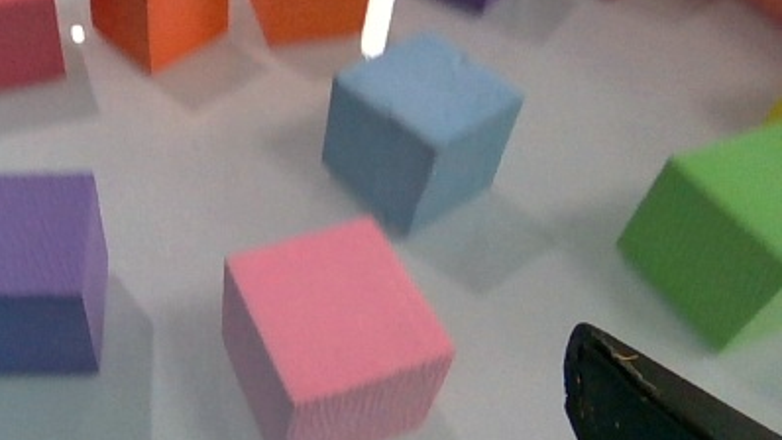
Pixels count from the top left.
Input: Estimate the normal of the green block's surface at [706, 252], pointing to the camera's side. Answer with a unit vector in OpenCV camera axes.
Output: [-0.81, 0.34, -0.47]
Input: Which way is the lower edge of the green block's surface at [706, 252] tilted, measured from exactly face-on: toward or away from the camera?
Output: away
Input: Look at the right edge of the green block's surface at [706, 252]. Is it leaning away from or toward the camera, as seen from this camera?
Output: toward
